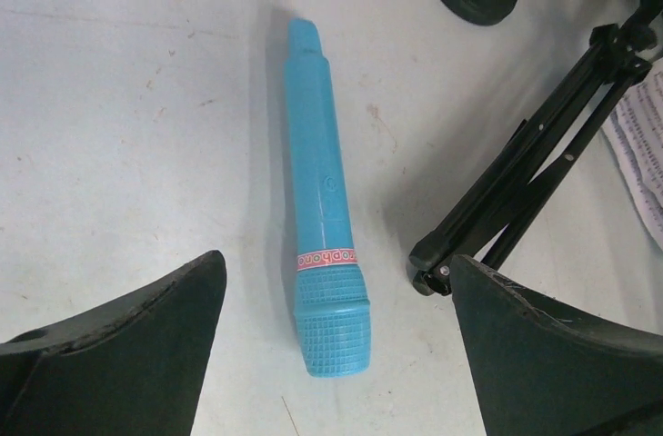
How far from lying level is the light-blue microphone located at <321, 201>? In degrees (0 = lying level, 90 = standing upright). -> 5 degrees.
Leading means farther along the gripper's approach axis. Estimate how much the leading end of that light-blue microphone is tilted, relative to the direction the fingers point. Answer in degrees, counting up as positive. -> 25
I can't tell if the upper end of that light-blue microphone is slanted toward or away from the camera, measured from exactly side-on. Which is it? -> Away.
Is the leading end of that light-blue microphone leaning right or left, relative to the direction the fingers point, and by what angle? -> Left by 7 degrees.
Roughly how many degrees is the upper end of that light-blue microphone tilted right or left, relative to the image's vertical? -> Left by 6 degrees.
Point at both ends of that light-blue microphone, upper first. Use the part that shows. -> <302, 18> and <339, 376>
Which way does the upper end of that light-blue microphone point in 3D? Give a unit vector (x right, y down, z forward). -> [-0.11, -0.96, 0.25]
